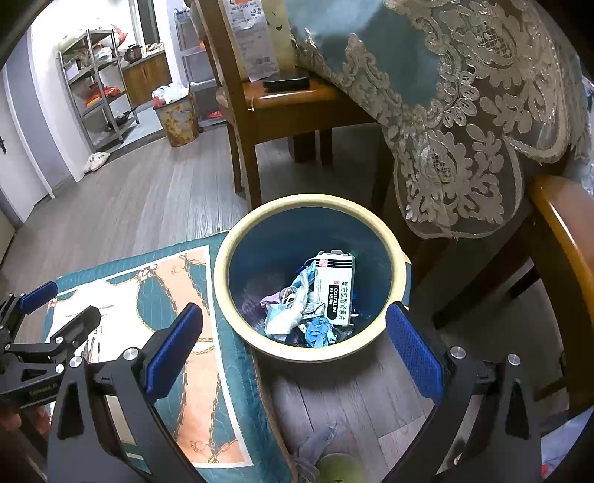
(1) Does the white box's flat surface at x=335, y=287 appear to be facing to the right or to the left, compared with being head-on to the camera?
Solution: Left.
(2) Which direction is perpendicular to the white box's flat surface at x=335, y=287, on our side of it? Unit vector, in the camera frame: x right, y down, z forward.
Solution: [-0.41, -0.13, -0.91]
